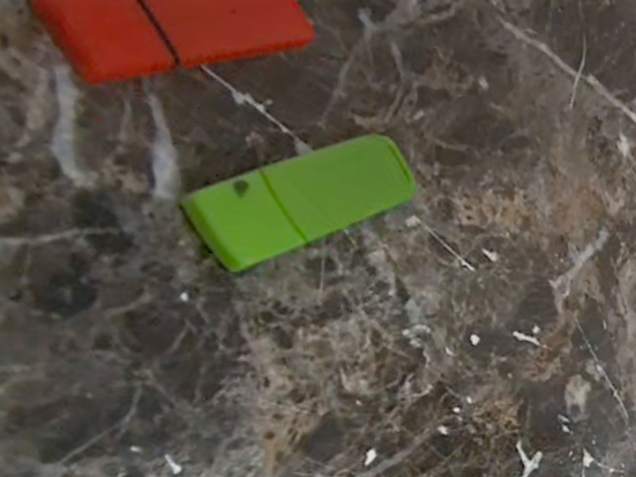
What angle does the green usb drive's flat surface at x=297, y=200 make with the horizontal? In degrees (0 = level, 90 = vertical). 2°
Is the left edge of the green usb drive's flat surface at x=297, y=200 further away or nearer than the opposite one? nearer
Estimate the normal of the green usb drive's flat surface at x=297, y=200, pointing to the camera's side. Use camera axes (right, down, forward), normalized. [0.50, -0.23, -0.83]
